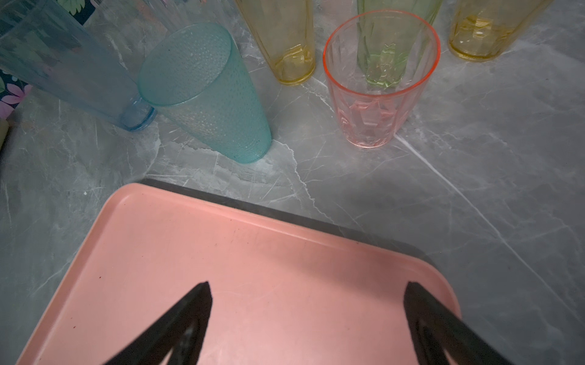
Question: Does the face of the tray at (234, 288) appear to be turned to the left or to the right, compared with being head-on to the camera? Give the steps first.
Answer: Normal (right, down, forward): x=-0.25, y=-0.34, z=-0.91
Result: To the left

